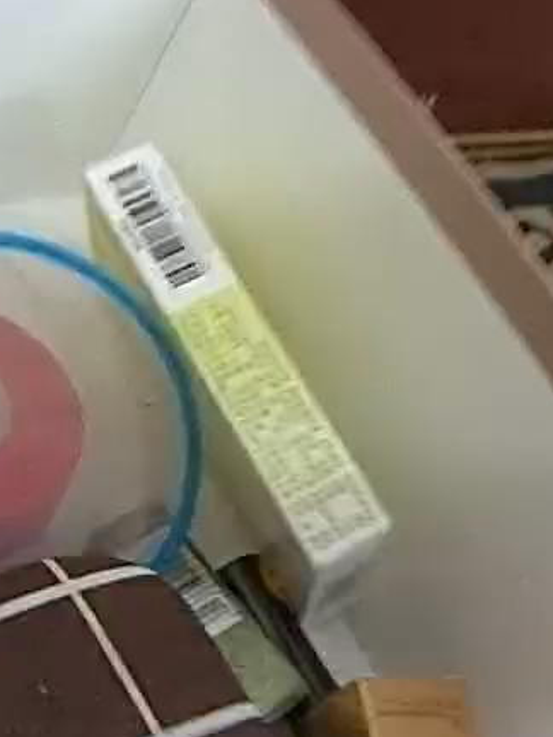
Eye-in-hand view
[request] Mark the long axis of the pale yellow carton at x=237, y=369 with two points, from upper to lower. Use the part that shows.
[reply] x=116, y=153 and x=358, y=585
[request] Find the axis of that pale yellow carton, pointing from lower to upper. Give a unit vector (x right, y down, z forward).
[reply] x=-0.47, y=-0.82, z=0.33
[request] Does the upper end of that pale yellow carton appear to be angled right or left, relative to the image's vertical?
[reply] left
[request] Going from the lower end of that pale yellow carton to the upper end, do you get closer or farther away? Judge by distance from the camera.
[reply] farther away
